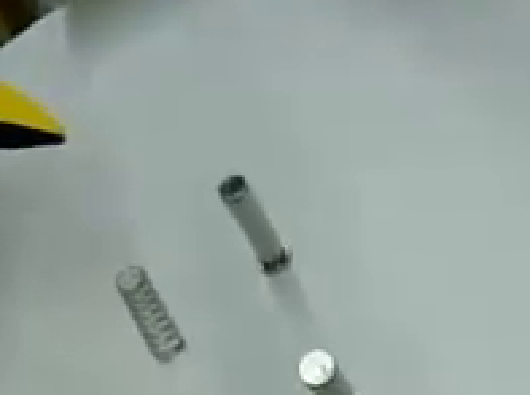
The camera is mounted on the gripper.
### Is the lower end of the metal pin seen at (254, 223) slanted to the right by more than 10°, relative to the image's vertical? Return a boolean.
true

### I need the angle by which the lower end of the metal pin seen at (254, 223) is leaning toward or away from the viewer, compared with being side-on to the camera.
away from the viewer by 51°

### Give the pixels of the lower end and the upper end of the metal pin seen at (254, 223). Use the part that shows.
(281, 271) and (228, 176)

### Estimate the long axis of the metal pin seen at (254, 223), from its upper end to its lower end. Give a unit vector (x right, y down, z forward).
[0.30, 0.59, 0.75]

